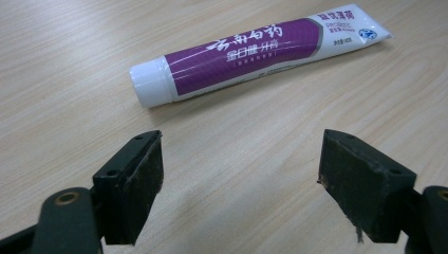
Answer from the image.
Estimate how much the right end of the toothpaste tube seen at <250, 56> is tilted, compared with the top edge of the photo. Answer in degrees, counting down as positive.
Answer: -17
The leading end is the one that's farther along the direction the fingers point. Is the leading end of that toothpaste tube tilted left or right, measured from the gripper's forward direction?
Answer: right
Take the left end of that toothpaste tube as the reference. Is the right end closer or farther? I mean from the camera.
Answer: farther
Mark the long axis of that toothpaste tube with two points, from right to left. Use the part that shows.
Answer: <390, 15> and <136, 91>
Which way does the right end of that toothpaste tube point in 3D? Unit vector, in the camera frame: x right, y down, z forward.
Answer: [0.91, -0.34, 0.25]
